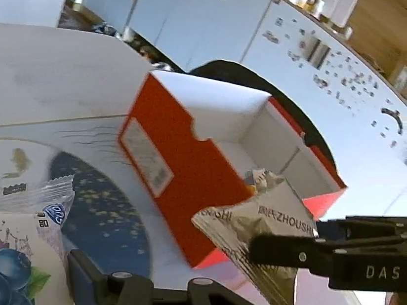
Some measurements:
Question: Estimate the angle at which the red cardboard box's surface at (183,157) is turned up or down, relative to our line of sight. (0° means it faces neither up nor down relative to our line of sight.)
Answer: 1 degree down.

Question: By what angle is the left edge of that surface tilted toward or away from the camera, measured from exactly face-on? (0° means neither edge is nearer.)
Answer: 44 degrees away from the camera.

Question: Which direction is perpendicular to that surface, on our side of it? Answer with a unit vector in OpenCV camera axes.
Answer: x=-0.66, y=0.00, z=-0.75

